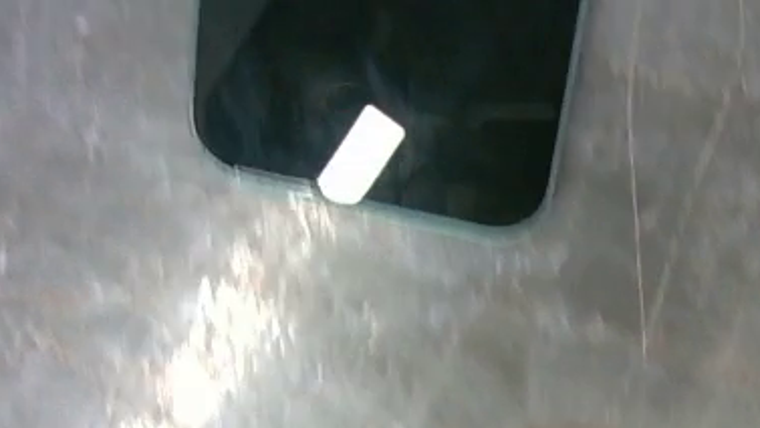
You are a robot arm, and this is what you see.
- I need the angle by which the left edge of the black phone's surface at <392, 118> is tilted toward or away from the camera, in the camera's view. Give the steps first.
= Normal (right, down, forward): (-0.11, 0.03, -0.99)
Result: 5° away from the camera.
